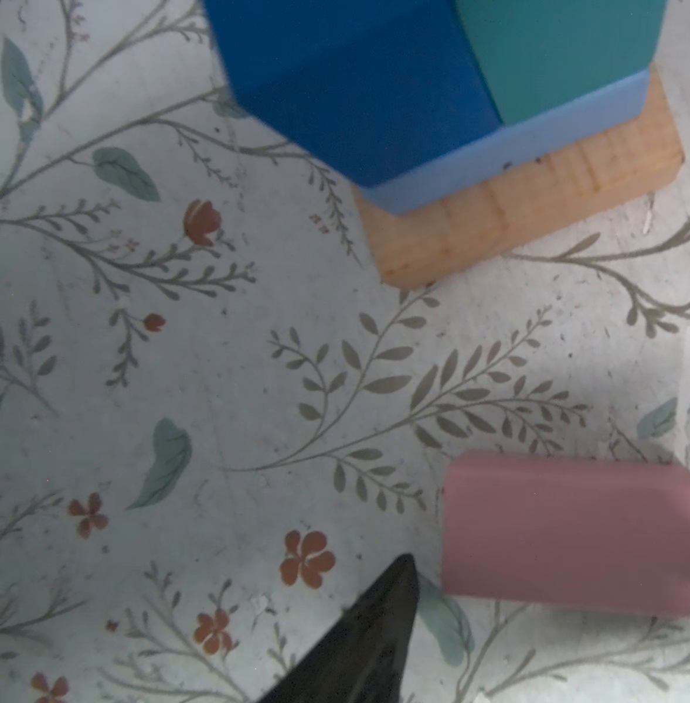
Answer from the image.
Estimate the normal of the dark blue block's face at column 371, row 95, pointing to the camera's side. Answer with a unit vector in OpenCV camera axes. (0.28, 0.94, -0.17)
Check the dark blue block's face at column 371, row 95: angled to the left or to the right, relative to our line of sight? Right.
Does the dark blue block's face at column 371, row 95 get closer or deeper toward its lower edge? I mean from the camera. Deeper.
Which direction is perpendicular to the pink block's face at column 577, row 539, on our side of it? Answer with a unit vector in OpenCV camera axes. (-0.54, 0.03, -0.84)
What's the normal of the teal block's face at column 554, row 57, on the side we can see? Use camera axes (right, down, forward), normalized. (0.29, 0.94, -0.17)
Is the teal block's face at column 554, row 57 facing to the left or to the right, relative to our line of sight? Right.
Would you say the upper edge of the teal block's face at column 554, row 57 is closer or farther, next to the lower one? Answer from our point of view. Closer.
